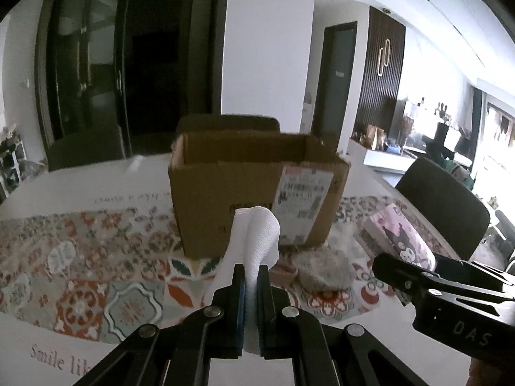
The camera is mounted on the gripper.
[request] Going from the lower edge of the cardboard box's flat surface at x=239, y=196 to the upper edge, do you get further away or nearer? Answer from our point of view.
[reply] nearer
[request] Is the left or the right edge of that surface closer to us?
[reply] the left edge
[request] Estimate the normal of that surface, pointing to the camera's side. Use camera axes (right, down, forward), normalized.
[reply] x=0.22, y=0.53, z=-0.82
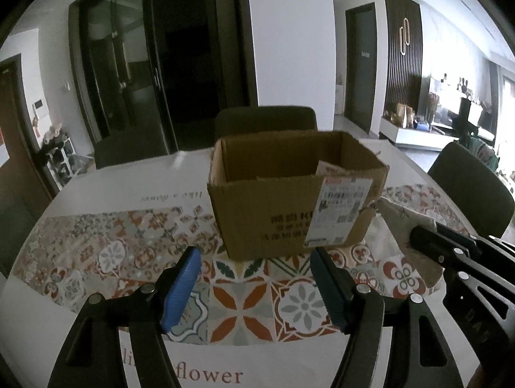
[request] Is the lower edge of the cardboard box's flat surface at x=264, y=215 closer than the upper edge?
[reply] no
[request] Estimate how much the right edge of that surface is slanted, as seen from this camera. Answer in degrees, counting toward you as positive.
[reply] -7
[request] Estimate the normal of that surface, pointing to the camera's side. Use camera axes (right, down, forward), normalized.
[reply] x=0.06, y=0.62, z=-0.79
